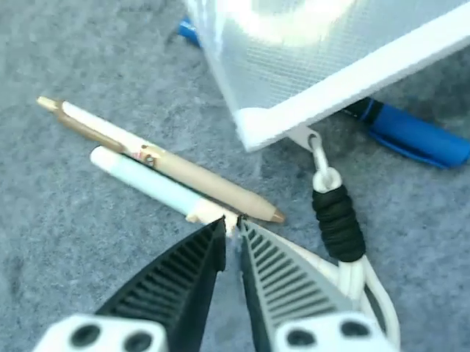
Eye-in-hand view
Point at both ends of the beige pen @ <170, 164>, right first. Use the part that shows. <283, 221> and <38, 98>
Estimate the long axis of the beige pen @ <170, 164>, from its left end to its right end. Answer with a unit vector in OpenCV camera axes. [0.89, 0.44, -0.13]
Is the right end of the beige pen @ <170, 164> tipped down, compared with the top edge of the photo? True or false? True.
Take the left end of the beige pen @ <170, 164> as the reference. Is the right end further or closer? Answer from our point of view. Closer.
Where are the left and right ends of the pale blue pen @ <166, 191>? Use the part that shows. <92, 151> and <234, 227>
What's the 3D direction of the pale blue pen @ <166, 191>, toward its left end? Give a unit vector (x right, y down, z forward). [-0.88, -0.44, 0.18]
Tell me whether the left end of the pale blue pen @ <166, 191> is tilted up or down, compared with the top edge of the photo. Up.
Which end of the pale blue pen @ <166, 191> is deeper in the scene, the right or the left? The left end.
